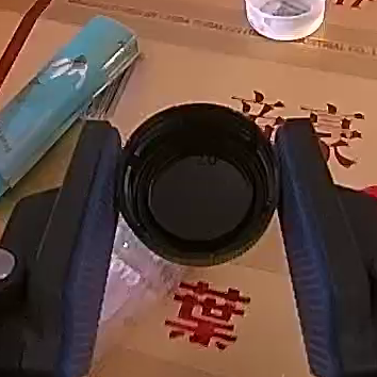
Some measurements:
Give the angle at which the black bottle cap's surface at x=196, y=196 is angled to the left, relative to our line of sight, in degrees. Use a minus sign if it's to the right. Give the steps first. Normal (right, down, forward): x=-0.19, y=0.02, z=-0.98
Result: 10
